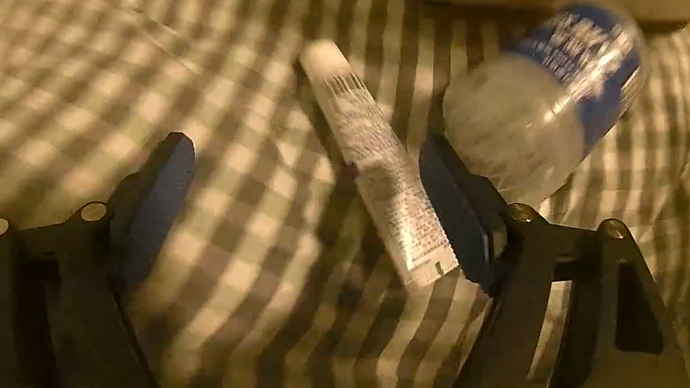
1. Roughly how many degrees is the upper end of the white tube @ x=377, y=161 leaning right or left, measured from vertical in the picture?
Left by 28 degrees.
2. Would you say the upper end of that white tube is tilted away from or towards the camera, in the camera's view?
Away from the camera.
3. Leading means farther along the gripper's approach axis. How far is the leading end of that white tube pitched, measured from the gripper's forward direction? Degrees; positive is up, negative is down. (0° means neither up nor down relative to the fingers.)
38
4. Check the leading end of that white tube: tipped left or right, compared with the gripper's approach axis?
Left.
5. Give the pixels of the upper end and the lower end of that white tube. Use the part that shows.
x=314, y=41 and x=438, y=279
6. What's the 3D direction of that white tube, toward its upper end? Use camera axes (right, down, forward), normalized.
(-0.42, -0.89, 0.16)
